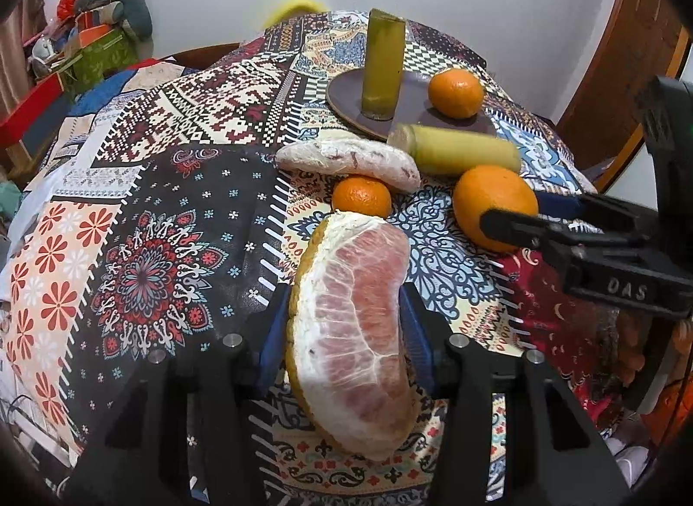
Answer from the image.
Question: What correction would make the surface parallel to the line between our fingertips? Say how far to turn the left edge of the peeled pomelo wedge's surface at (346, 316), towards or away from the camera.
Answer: Turn it away from the camera by 14 degrees.

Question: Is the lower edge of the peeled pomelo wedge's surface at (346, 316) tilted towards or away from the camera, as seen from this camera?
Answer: Towards.

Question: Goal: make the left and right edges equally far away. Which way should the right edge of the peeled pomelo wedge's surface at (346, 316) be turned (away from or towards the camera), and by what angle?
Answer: Turn it towards the camera by 15 degrees.

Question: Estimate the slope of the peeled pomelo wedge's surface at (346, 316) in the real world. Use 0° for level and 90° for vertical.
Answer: 7 degrees.

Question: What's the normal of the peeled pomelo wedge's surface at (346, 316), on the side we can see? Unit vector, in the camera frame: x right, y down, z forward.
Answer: [0.25, -0.53, -0.81]

